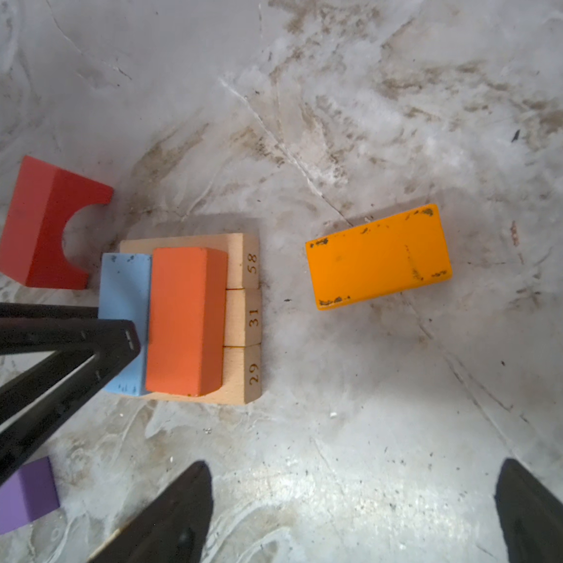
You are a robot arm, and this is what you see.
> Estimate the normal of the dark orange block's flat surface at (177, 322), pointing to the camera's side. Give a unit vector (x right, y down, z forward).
[-0.47, -0.07, -0.88]
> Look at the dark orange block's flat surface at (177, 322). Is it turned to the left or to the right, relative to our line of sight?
left
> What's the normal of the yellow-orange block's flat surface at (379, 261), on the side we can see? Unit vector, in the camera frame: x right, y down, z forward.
[-0.48, -0.06, -0.88]
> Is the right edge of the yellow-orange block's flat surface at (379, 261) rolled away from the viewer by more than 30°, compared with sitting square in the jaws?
no
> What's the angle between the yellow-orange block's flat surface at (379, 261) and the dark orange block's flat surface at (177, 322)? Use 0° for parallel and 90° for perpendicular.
1°
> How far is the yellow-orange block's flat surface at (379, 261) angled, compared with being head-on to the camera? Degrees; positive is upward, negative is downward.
7
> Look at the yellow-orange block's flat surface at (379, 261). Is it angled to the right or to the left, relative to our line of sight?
left
